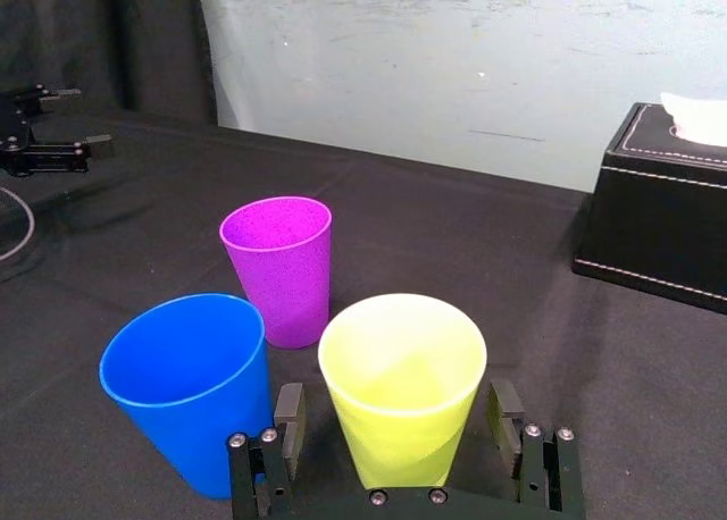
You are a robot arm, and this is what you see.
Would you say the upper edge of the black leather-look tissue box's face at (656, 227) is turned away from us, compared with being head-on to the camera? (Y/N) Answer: N
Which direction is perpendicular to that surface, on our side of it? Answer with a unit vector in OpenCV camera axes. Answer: x=-0.55, y=0.51, z=-0.66
